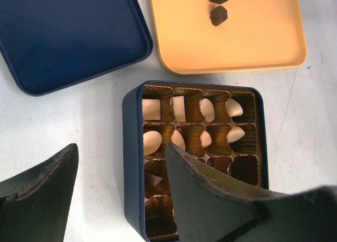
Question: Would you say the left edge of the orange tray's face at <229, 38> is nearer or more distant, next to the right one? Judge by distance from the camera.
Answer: nearer

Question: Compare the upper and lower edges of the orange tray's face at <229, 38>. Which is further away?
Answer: upper

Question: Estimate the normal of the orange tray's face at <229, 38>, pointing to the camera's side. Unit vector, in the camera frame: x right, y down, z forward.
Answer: (0.49, -0.08, -0.87)

